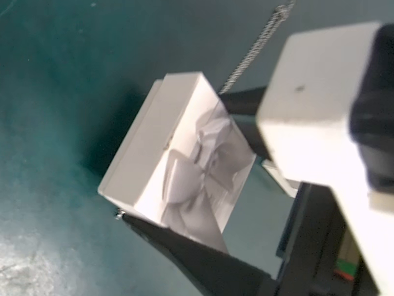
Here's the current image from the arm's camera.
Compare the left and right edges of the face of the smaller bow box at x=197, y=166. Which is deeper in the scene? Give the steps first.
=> Normal (right, down, forward): (0.72, 0.15, -0.68)
Result: the right edge
